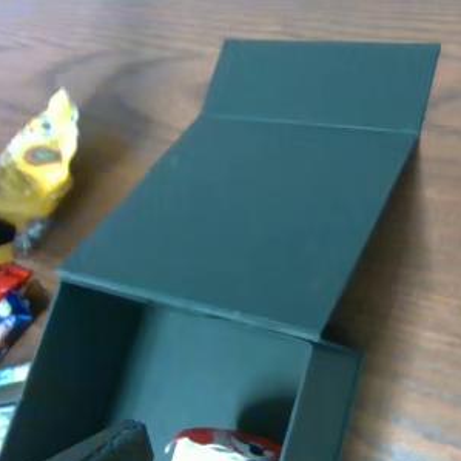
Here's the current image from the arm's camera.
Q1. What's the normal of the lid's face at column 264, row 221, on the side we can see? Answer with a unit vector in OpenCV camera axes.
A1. [-0.36, -0.68, -0.64]

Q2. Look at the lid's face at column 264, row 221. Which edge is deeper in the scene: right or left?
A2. left

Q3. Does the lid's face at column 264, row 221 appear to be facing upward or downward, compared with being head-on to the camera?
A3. up

